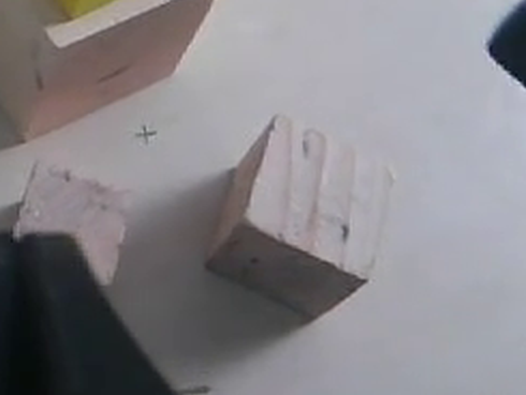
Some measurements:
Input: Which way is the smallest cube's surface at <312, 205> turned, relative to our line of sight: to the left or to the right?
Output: right
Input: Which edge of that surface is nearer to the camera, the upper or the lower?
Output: lower
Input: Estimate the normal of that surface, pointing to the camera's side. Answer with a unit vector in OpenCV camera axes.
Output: (0.36, -0.41, -0.84)
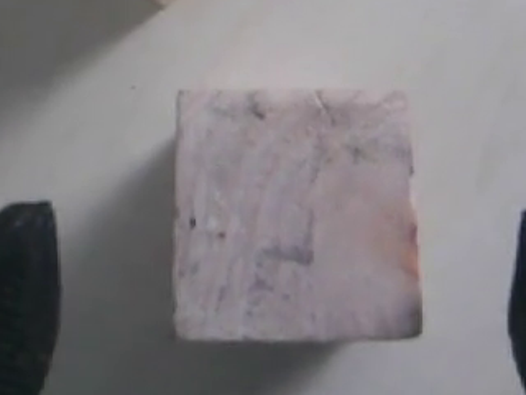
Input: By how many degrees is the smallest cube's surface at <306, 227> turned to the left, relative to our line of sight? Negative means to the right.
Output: -4
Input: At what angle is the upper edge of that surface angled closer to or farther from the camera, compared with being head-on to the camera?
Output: 0°
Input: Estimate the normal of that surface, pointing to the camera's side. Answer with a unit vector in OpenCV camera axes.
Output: (0.02, -0.03, -1.00)
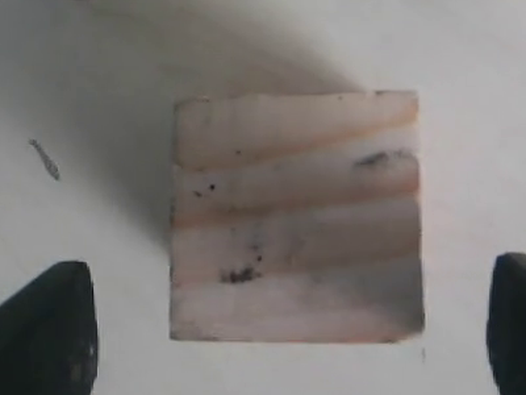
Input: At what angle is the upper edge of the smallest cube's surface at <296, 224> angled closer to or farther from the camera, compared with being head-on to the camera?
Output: closer by 3°
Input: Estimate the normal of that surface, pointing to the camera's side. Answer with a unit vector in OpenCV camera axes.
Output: (-0.12, 0.02, -0.99)
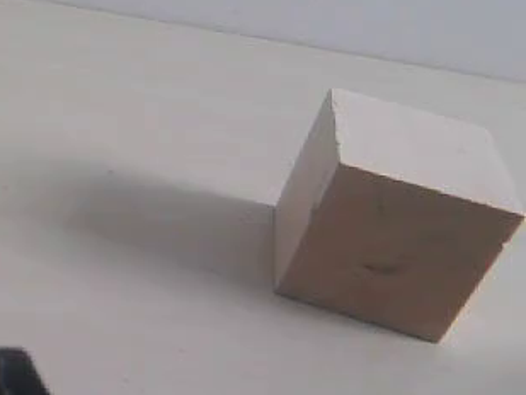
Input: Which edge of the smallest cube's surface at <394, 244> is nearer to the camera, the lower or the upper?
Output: upper
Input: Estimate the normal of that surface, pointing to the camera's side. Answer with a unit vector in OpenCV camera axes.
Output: (-0.03, 0.52, -0.85)
